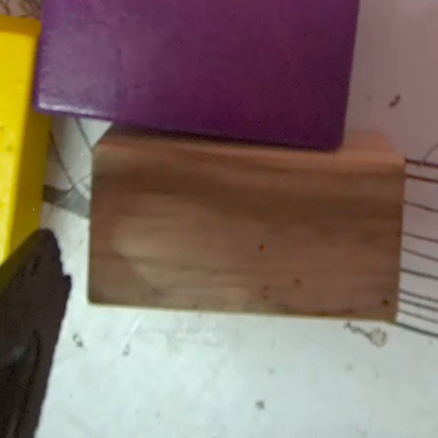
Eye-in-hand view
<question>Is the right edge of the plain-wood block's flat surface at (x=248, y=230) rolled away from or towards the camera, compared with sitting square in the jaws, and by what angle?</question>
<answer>0 degrees.</answer>
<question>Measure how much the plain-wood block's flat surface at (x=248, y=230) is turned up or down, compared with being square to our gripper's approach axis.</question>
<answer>25 degrees up.</answer>
